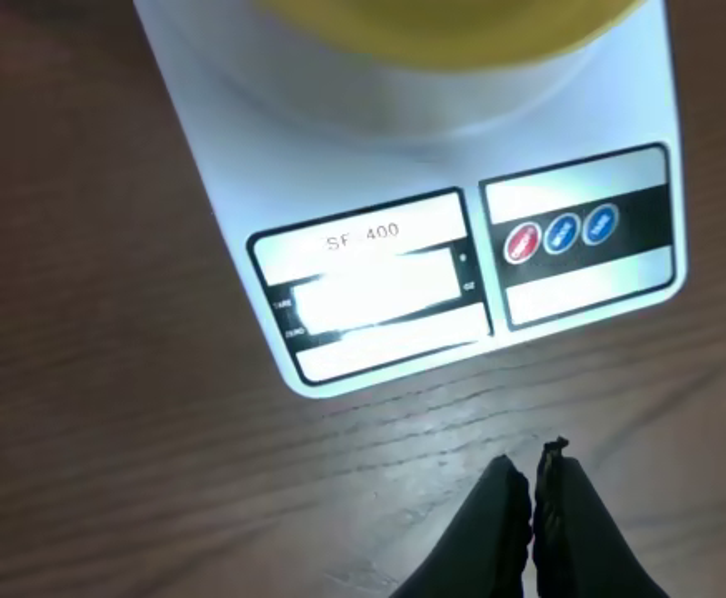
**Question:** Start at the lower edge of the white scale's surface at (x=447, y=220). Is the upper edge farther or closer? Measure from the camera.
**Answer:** Closer.

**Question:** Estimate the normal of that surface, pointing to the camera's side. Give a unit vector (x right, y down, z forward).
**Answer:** x=-0.01, y=0.34, z=-0.94

